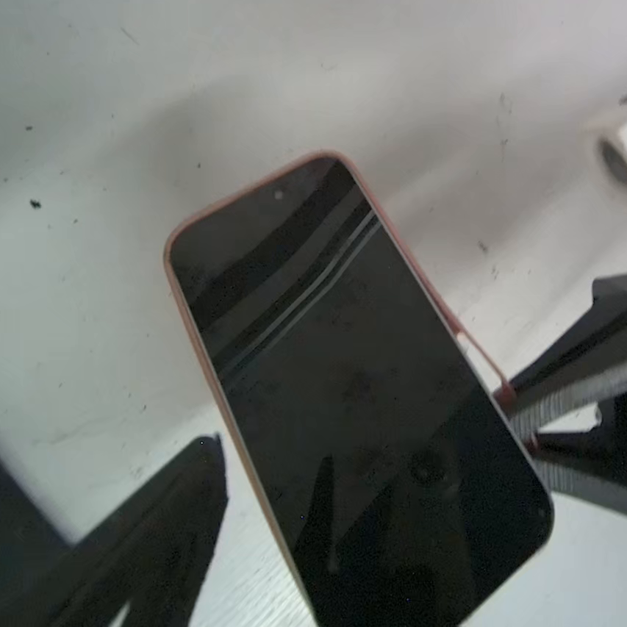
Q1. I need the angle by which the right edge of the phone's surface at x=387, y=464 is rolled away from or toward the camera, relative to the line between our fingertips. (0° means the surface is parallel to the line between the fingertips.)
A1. Away from the camera by 4°.

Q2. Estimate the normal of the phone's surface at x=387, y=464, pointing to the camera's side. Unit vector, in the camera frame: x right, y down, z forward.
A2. [-0.19, -0.24, -0.95]

